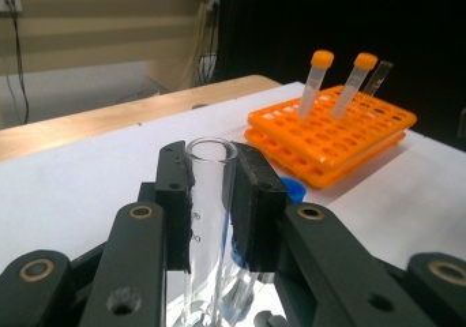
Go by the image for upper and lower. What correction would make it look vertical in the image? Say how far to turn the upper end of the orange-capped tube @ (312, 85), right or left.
turn it 20° left
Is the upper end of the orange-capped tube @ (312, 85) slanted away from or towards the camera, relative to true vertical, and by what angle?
11° towards
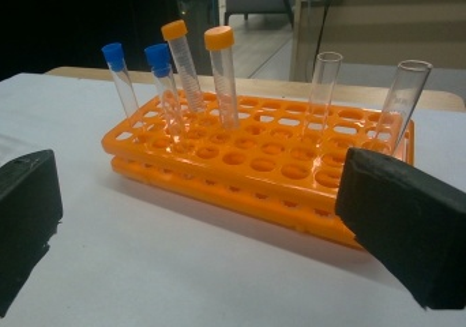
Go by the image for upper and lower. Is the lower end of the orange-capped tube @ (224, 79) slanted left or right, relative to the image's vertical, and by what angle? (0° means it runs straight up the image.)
8° right
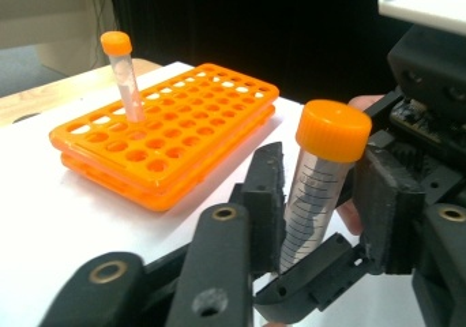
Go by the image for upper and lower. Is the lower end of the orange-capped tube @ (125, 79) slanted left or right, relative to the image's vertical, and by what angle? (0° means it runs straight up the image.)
14° right
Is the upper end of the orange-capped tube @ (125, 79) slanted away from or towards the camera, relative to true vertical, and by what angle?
9° towards
